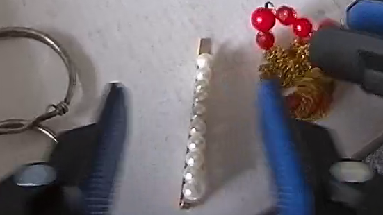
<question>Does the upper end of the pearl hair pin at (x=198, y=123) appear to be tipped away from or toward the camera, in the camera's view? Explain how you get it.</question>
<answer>Ends: upper (x=205, y=38); lower (x=190, y=208)
Axis, lower to upper (right, down, forward): x=0.09, y=-0.83, z=0.55
Result: Away.</answer>
